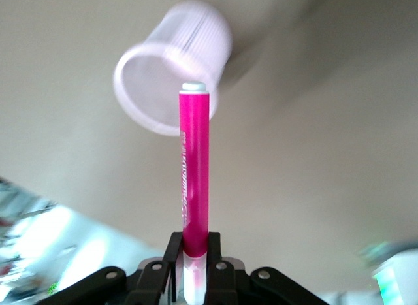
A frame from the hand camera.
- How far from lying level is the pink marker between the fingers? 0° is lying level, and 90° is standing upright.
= 33 degrees
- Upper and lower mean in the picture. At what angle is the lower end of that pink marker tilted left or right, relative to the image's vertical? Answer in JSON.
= {"direction": "right", "degrees": 1}
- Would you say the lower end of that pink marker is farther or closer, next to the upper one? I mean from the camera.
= farther
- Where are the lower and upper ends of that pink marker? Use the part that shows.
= column 196, row 304 and column 193, row 81
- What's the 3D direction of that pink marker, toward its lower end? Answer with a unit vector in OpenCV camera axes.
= [-0.01, 0.96, 0.29]
